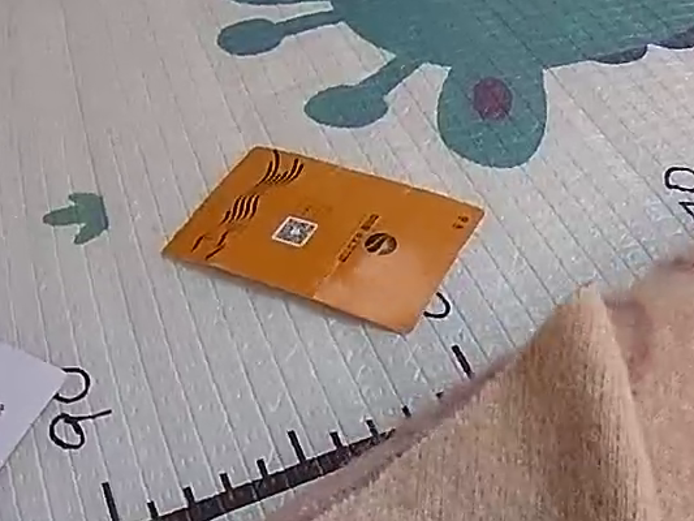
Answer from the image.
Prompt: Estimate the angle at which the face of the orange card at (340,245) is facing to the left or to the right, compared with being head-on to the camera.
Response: 5 degrees to the left

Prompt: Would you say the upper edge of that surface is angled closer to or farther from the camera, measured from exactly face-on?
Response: farther from the camera

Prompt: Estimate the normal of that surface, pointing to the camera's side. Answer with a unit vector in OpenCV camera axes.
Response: (-0.05, -0.72, -0.69)

